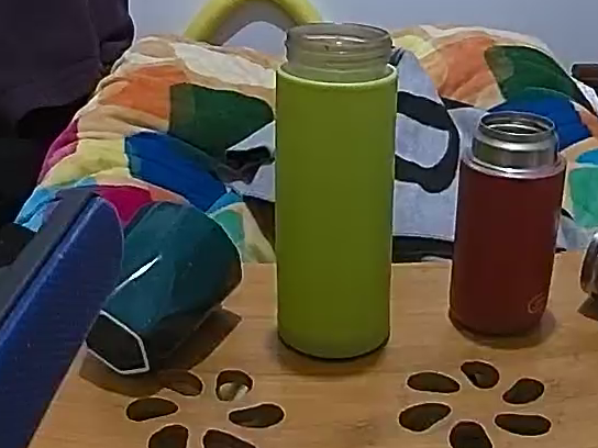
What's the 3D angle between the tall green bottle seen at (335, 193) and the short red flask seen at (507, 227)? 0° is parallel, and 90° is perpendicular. 3 degrees.
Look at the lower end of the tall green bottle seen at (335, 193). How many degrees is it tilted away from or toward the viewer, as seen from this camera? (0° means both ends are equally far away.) Away from the viewer by 25 degrees.
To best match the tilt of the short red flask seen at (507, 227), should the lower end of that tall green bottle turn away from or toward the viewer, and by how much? Turn it toward the viewer by 3 degrees.
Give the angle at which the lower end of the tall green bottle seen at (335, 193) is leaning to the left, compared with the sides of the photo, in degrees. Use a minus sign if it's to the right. 2
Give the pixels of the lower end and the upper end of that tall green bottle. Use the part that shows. (332, 361) and (342, 23)
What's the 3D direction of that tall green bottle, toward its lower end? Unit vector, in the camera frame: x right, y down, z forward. [-0.01, 0.90, 0.44]
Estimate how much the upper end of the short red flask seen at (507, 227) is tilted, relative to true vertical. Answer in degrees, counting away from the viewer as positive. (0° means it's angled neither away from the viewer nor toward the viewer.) 4
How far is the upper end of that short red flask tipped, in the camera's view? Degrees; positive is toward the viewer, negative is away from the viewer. 23
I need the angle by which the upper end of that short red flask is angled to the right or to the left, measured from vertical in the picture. To the right by 7 degrees.
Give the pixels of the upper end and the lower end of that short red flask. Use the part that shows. (520, 113) and (492, 340)
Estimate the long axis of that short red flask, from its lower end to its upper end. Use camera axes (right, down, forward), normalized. [0.03, -0.92, -0.39]
